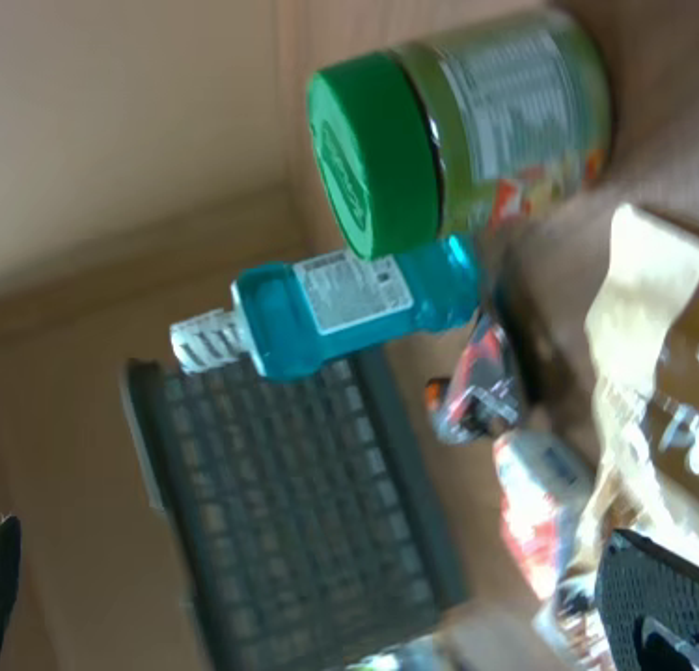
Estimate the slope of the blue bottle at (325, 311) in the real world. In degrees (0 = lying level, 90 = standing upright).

85°.

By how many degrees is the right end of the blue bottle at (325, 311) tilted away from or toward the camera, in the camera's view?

5° away.

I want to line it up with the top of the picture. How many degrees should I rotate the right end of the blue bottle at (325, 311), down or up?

Turn it 13° down.

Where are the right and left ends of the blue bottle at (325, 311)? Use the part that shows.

(480, 275) and (173, 347)

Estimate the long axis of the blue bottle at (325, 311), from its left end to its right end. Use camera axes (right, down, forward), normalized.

(0.97, -0.23, 0.10)

